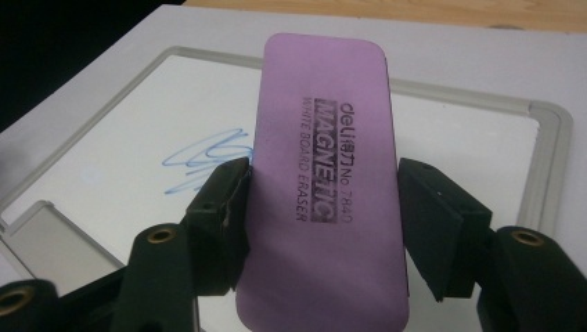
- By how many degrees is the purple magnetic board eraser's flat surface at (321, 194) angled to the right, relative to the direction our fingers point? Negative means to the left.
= -1
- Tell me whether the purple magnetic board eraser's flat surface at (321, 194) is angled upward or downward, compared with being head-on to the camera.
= Up
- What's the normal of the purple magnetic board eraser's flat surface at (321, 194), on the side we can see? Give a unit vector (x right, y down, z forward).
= x=0.00, y=-0.35, z=-0.94
